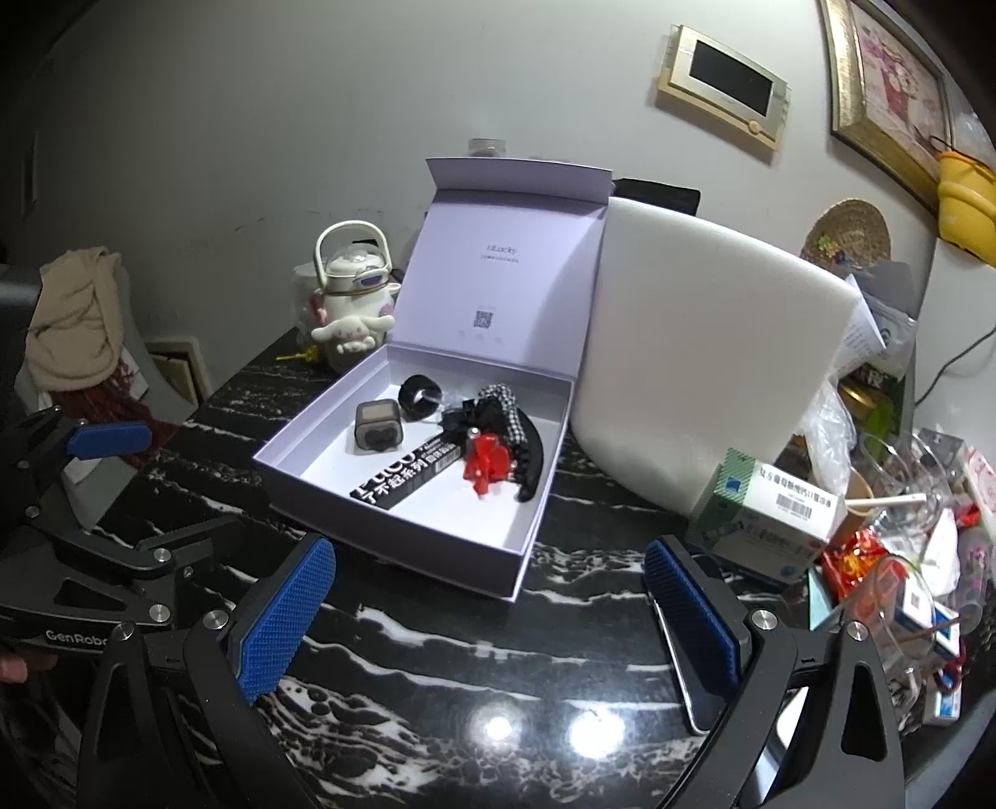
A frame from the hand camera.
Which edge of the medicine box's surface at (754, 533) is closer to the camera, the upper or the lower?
Upper
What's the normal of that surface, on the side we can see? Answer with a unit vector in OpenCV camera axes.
[-0.52, 0.44, -0.73]
